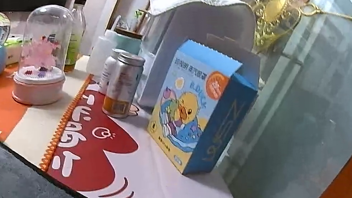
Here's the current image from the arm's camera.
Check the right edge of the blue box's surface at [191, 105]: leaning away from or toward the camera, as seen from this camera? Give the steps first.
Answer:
Normal (right, down, forward): [-0.77, -0.14, -0.63]
Result: Toward.
